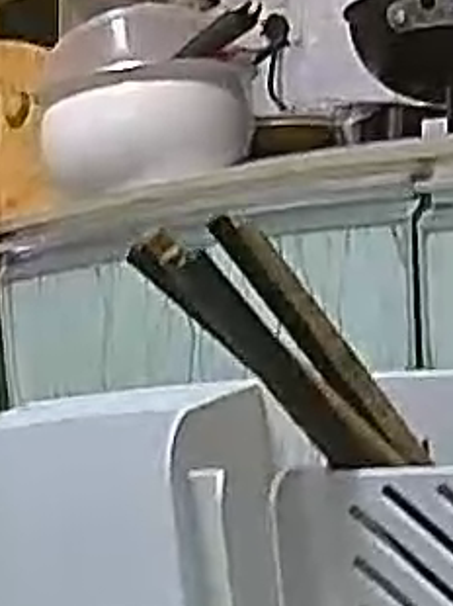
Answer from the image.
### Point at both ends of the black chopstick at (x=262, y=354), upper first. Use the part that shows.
(x=142, y=236) and (x=381, y=476)

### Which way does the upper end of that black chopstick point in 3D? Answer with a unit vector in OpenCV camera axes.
x=-0.68, y=-0.71, z=-0.20

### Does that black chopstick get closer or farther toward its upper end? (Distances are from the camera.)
closer

